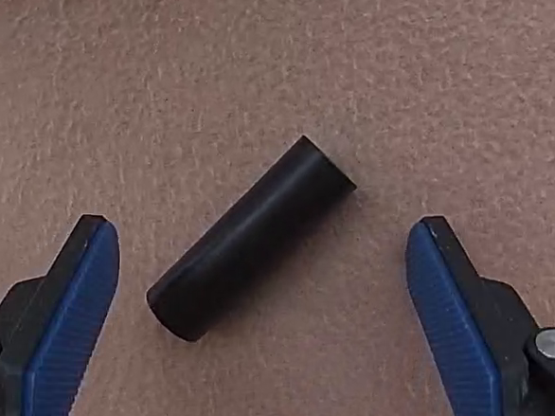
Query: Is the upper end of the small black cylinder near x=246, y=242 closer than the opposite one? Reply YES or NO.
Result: YES
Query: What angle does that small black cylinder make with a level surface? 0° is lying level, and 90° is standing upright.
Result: 1 degree
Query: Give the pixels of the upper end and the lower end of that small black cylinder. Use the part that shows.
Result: x=326, y=157 and x=164, y=325
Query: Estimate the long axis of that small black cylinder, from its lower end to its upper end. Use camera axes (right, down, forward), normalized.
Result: x=0.68, y=-0.72, z=-0.13
